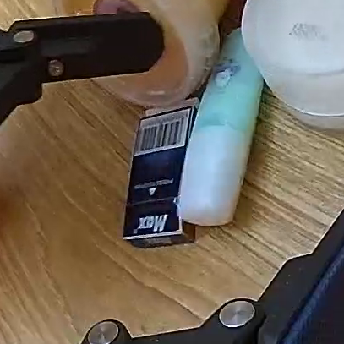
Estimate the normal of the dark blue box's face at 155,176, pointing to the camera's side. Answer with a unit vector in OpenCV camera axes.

x=-0.60, y=-0.41, z=-0.69

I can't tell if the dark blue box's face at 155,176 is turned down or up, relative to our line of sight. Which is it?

Up

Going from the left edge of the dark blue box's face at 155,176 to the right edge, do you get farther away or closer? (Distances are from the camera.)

Closer

